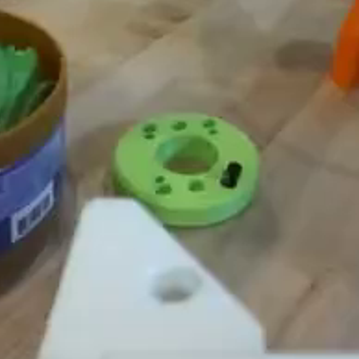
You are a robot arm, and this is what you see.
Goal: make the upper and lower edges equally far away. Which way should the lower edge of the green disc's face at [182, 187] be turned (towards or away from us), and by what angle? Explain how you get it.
Normal (right, down, forward): x=0.04, y=-0.74, z=-0.67
Result: turn it 47 degrees away from us

